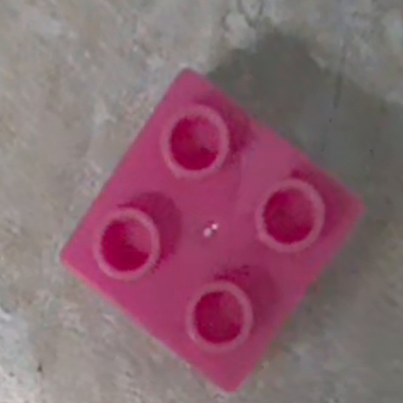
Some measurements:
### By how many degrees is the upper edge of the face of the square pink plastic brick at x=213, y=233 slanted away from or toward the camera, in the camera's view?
1° toward

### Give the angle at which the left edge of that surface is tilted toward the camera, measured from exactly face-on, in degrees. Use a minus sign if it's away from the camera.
2

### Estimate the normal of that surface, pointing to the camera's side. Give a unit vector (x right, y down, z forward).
[0.02, -0.01, -1.00]

